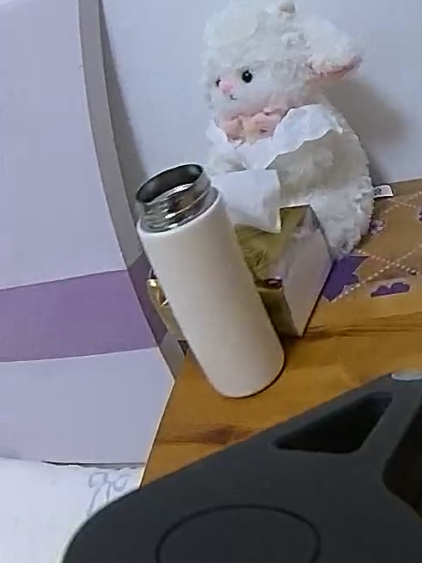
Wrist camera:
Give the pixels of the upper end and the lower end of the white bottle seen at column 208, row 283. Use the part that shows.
column 168, row 169 and column 259, row 392
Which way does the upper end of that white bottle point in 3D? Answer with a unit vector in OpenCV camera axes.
(-0.35, -0.83, -0.44)
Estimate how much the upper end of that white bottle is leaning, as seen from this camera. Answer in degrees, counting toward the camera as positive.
27
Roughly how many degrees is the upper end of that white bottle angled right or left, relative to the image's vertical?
Left by 22°.
